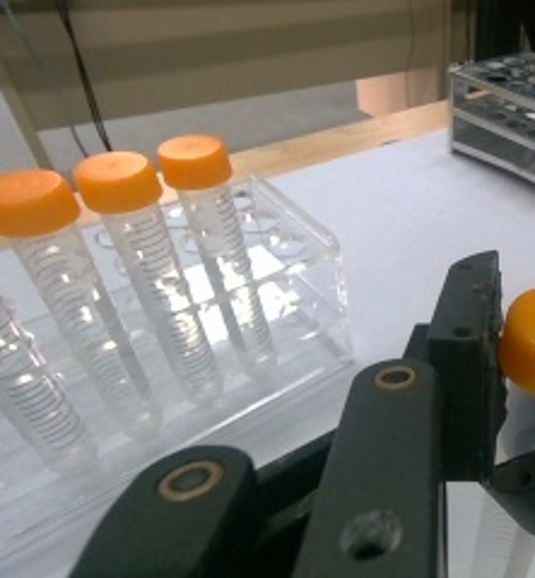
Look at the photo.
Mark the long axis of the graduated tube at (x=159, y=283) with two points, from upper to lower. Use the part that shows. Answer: (x=103, y=153) and (x=211, y=401)
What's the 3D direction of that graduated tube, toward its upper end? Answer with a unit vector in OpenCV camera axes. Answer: x=-0.19, y=-0.76, z=-0.62
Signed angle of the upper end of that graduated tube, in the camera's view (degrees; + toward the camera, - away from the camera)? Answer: 37
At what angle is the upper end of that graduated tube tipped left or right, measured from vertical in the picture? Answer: left by 24 degrees
